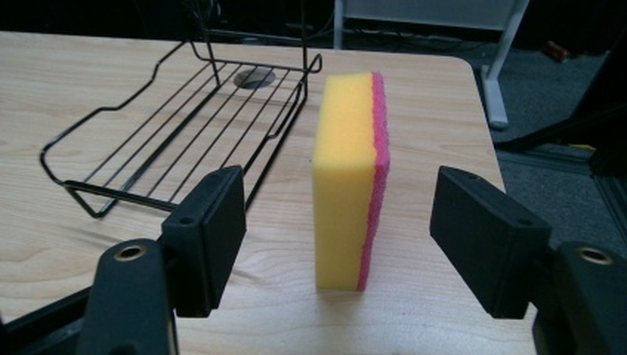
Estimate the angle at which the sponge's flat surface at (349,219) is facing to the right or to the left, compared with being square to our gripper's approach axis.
Left by 4 degrees.

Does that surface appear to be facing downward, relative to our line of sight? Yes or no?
Yes.

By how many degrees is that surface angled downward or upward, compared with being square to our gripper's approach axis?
Down by 29 degrees.

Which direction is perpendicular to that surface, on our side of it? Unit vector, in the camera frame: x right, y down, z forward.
[-0.06, 0.73, -0.68]

